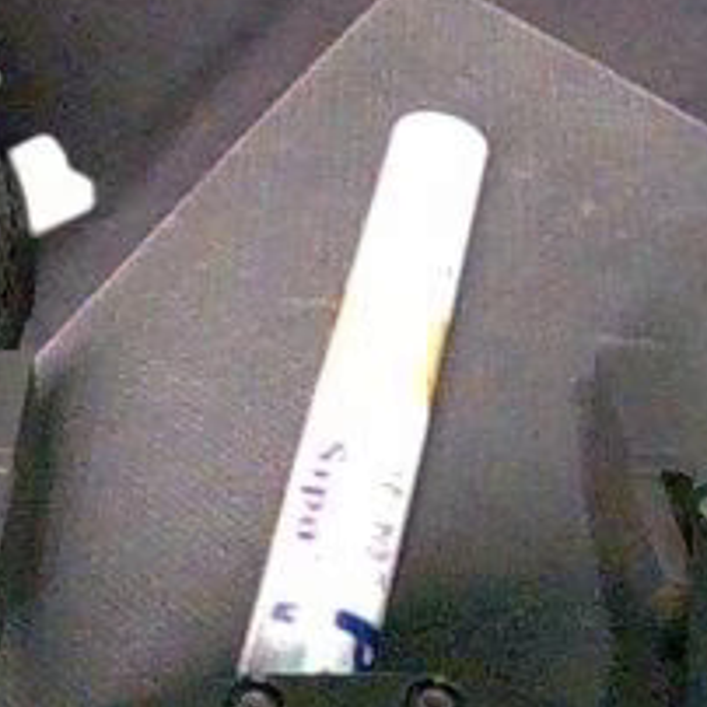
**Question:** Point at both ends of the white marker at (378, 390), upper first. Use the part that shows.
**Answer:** (454, 117) and (294, 692)

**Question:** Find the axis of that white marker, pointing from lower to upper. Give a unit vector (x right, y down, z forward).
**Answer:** (0.27, -0.86, 0.44)

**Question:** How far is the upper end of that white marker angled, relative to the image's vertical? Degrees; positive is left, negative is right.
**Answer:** -16

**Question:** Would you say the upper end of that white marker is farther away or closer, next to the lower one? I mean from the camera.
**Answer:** Farther away

